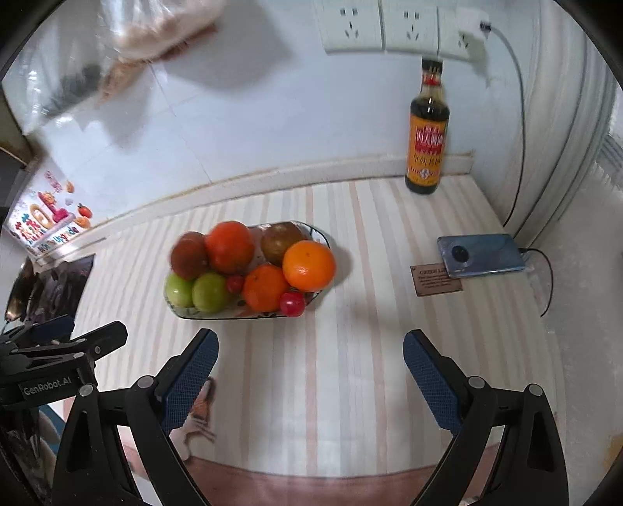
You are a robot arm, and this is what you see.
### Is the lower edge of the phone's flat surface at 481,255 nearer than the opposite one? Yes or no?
yes

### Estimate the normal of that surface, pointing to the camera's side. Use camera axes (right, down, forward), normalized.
x=-0.15, y=-0.55, z=-0.82

